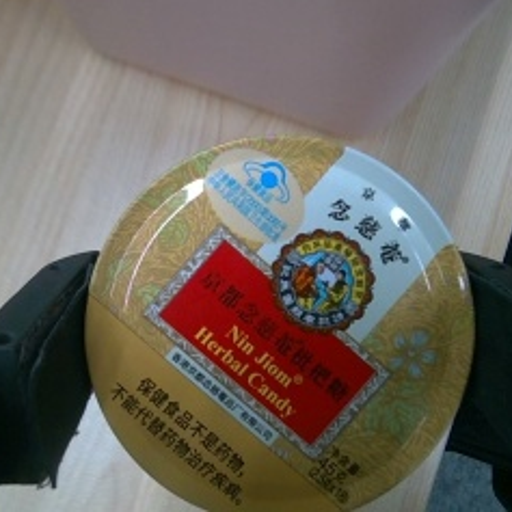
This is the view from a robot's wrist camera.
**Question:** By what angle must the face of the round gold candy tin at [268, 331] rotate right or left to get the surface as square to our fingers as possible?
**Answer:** Turn it right by 2 deg.

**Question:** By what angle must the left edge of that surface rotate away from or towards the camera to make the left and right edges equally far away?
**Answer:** Turn it away from the camera by 4 deg.

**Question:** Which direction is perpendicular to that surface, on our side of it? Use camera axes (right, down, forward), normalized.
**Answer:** (0.04, 0.04, -1.00)

